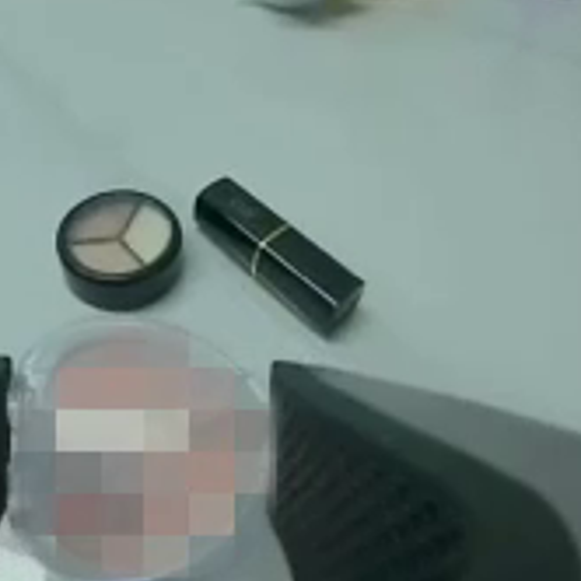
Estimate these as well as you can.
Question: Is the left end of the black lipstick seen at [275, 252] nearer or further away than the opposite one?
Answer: Further away

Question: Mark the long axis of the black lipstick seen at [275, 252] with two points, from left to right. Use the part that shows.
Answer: [202, 190] and [351, 317]

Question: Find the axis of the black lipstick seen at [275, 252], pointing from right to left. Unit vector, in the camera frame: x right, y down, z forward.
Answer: (-0.73, -0.64, 0.26)

